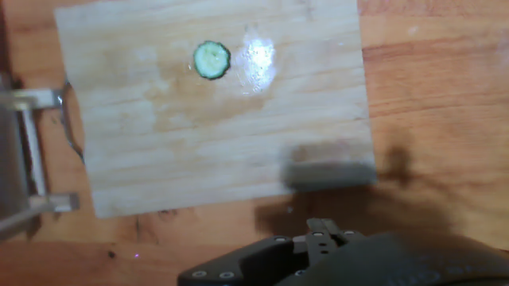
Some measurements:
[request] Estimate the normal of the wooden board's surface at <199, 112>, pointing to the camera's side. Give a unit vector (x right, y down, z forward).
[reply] (-0.07, 0.13, -0.99)
